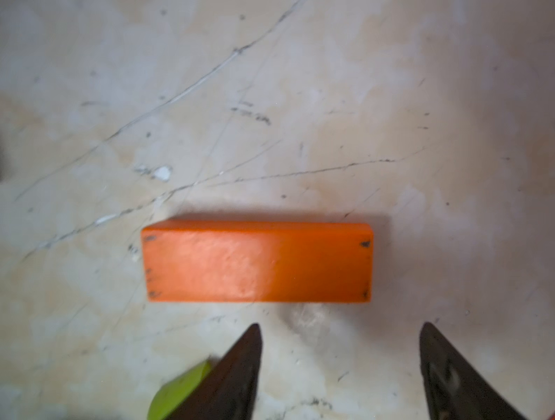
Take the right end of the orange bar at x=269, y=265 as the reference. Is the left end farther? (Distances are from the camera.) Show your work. Ends: left x=135, y=263; right x=373, y=267
Axis, right to left (right, down, forward): [-0.98, -0.03, 0.20]
Result: Yes.
